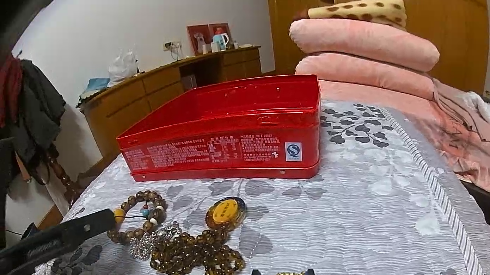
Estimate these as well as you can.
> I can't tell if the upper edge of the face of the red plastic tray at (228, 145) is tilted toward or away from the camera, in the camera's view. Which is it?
toward
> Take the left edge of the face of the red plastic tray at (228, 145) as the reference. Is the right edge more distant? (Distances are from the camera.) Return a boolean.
false
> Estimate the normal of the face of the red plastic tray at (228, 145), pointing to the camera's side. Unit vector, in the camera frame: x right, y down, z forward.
x=-0.28, y=0.41, z=-0.87
